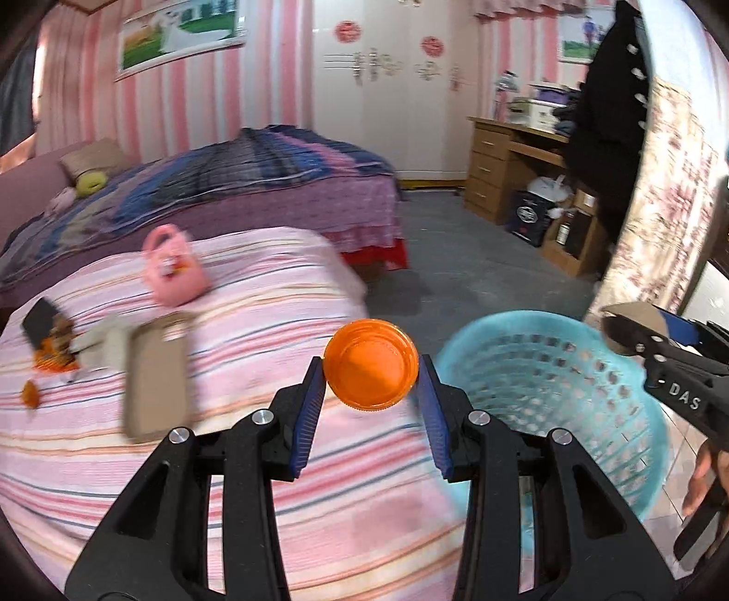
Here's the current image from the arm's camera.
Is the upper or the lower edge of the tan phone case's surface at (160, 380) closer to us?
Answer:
Lower.
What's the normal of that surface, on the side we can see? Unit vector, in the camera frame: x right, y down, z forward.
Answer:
(-0.01, -0.79, -0.62)
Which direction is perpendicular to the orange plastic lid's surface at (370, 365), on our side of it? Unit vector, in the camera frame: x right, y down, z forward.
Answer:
(-0.02, -0.30, -0.95)
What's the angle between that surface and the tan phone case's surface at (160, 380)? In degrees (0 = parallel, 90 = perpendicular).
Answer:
34°.
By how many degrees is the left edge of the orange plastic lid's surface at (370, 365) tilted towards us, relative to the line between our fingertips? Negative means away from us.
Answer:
-1
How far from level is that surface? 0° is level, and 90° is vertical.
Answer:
33°.
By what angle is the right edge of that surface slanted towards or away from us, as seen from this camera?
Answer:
0°.
